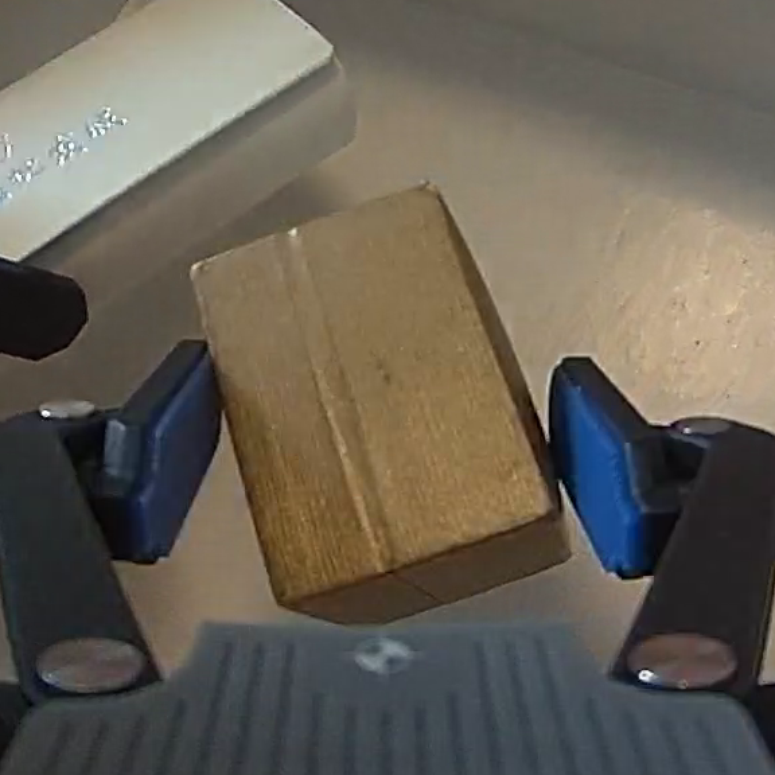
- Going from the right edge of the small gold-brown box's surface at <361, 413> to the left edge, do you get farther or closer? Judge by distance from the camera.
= farther
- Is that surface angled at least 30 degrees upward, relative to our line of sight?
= no
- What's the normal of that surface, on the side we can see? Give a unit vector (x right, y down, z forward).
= (-0.19, -0.24, -0.95)
